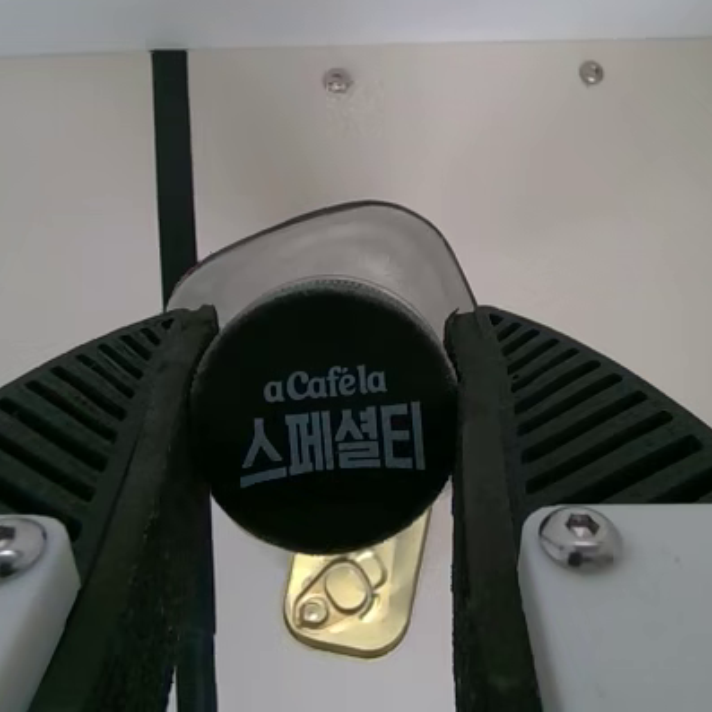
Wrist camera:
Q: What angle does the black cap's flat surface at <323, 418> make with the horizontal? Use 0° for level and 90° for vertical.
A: 13 deg
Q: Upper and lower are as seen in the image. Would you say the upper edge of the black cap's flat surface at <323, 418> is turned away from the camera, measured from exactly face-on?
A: no
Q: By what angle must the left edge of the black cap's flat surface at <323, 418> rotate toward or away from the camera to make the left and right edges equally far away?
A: turn it 4 deg toward the camera
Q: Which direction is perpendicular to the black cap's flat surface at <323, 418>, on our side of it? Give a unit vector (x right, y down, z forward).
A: [-0.02, 0.17, -0.98]
